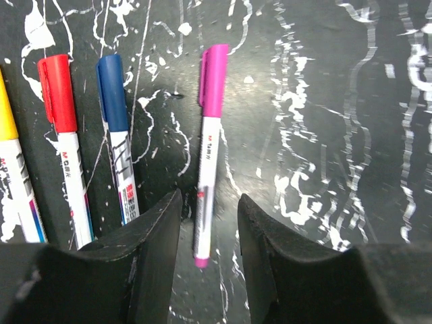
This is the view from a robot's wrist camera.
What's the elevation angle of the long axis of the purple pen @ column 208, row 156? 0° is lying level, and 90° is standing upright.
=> 0 deg.
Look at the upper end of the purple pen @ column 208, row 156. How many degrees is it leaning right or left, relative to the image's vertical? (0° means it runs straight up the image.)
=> Right by 4 deg.
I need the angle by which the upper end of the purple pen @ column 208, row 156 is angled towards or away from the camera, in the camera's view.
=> Towards the camera by 11 deg.
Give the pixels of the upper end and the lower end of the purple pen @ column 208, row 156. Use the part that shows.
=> column 215, row 44 and column 201, row 267
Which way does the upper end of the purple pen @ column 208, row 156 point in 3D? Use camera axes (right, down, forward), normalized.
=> x=0.07, y=-0.98, z=-0.18
